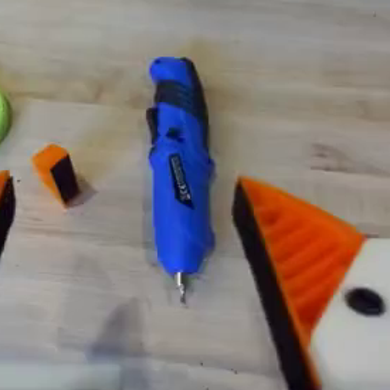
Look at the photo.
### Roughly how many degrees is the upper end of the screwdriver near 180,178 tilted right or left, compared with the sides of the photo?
Left by 1 deg.

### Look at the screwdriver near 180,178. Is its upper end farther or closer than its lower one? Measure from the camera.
Farther.

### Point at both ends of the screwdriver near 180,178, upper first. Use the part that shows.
178,56 and 183,302

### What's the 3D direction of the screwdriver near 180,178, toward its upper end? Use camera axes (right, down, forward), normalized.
[-0.02, -0.93, 0.38]

